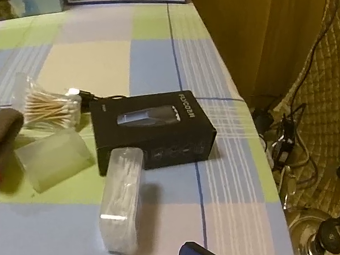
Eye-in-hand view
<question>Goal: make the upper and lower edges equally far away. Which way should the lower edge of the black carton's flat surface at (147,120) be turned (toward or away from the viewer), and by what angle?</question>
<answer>turn it away from the viewer by 49°</answer>
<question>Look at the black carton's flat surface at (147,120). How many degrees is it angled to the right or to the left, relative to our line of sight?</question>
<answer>right by 1°</answer>
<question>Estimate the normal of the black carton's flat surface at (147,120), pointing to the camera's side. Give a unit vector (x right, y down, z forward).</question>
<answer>[0.07, -0.74, -0.67]</answer>
